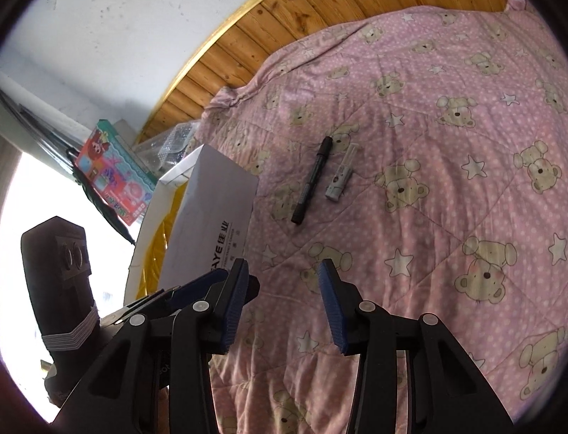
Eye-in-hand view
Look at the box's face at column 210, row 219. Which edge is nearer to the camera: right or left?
the left edge

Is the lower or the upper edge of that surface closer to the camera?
the lower edge

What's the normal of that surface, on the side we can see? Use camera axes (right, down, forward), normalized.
(0.77, -0.13, -0.63)

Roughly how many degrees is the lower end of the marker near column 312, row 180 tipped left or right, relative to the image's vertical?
left by 22°

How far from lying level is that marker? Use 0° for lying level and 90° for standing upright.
2°

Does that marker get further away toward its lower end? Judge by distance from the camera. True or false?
false

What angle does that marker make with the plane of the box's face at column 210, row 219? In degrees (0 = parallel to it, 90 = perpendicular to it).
18°

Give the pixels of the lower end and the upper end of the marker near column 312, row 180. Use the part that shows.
column 294, row 223 and column 330, row 137

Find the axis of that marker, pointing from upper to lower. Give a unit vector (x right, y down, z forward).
(-0.39, 0.90, -0.18)

